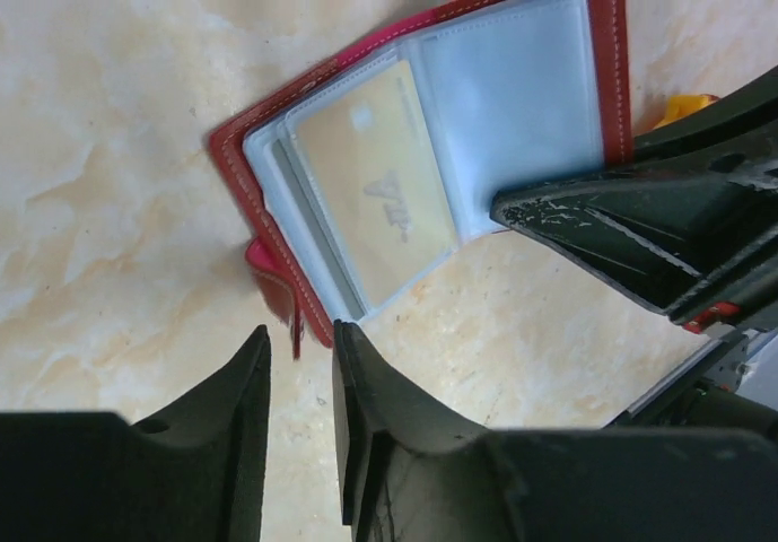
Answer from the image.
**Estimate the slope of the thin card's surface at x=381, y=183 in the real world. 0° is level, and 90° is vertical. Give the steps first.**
Normal (right, down, forward): [0.60, 0.26, -0.76]
Up: [0.62, 0.29, -0.73]
Result: 2°.

